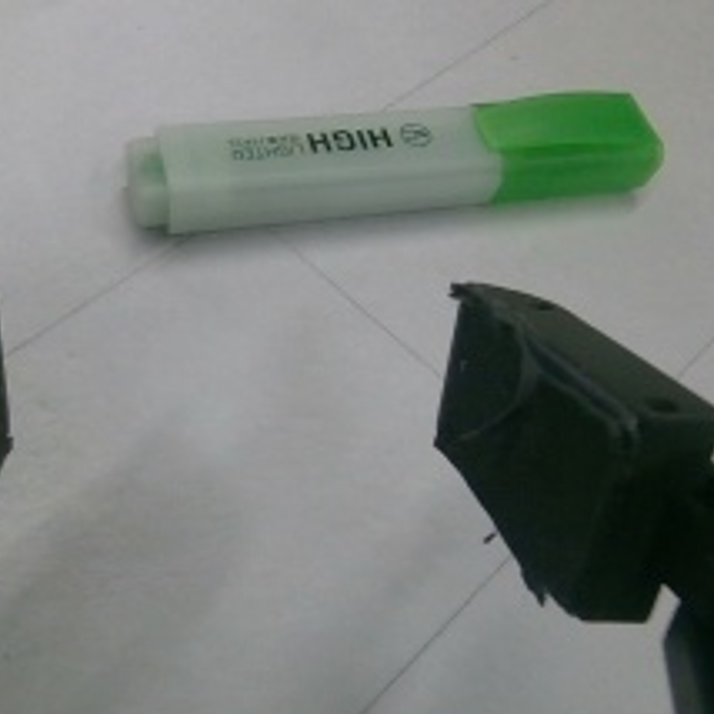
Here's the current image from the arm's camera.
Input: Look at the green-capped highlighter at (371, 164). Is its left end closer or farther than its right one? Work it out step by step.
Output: Ends: left (127, 190); right (663, 133)
Axis, right to left (right, down, forward): (-0.93, 0.12, -0.33)
Result: closer
